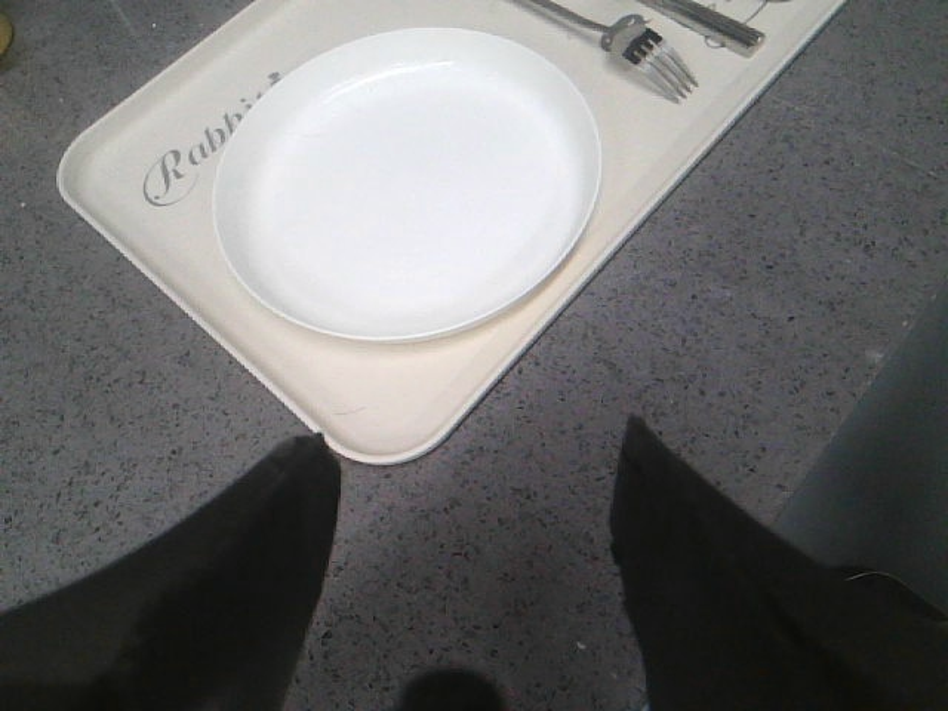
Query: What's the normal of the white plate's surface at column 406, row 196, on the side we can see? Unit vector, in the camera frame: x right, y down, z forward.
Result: (-0.12, -0.44, -0.89)
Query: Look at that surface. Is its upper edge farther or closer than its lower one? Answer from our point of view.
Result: Farther.
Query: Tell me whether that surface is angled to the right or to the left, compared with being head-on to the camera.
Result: Left.
